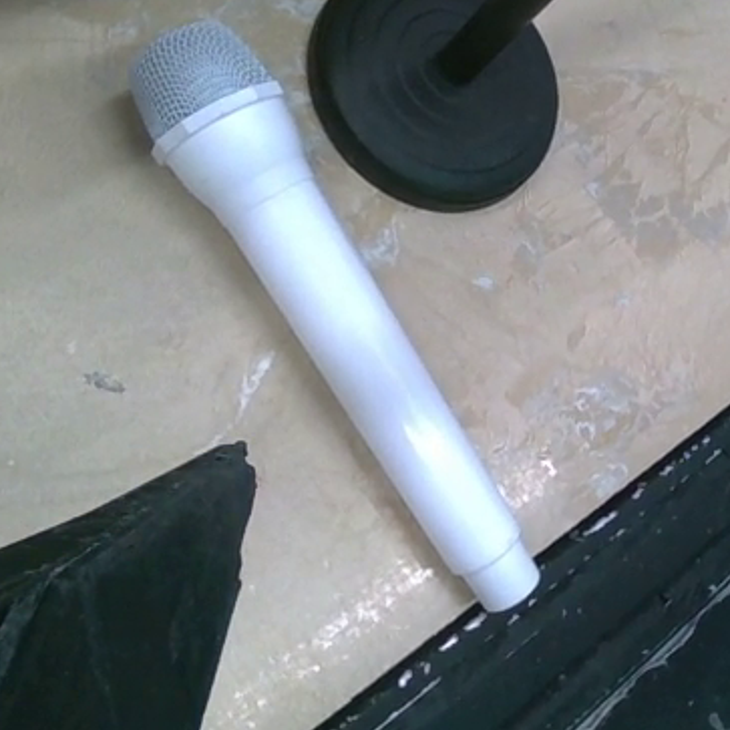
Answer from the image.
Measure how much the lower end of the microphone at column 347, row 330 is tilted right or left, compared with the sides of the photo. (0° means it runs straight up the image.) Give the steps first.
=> Ends: lower column 524, row 599; upper column 156, row 37
Result: 33° right
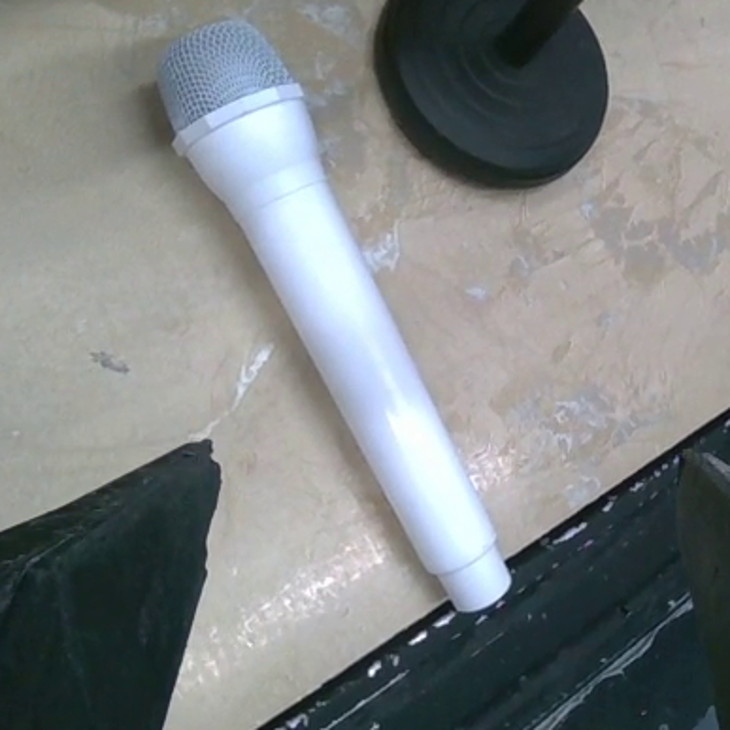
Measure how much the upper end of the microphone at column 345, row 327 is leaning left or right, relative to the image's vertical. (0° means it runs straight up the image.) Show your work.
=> Ends: upper column 198, row 29; lower column 486, row 607
Result: 26° left
